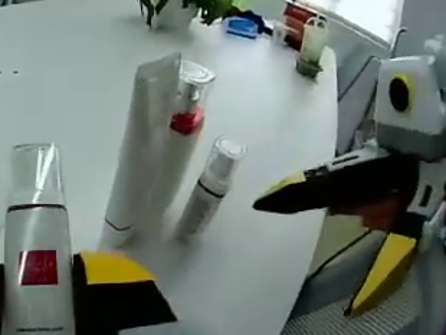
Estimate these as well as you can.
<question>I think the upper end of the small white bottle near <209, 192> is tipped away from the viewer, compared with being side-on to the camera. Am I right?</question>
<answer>No</answer>
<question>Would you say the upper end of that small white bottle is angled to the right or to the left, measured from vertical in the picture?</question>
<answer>To the right</answer>
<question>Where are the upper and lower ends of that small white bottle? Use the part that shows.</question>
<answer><233, 141> and <181, 240></answer>
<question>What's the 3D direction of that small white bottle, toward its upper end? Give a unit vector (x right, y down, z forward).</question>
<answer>[0.38, -0.76, -0.52]</answer>
